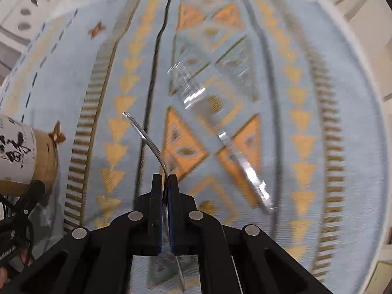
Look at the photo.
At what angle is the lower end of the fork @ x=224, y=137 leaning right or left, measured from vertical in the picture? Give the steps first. Ends: lower x=271, y=210; upper x=169, y=68
Result: right by 36 degrees
